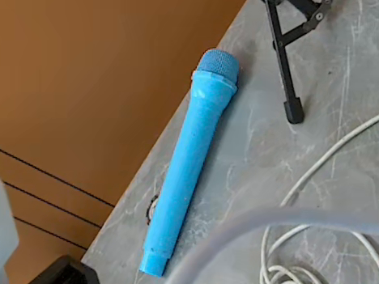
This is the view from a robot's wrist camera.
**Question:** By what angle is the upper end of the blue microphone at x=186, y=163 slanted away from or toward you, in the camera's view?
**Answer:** 6° away

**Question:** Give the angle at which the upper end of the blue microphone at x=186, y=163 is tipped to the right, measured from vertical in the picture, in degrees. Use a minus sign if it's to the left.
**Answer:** 18

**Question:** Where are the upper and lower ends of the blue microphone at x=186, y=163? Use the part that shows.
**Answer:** x=224, y=51 and x=149, y=274

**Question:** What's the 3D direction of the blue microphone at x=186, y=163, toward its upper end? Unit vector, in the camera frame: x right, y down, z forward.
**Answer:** (0.33, -0.93, 0.14)

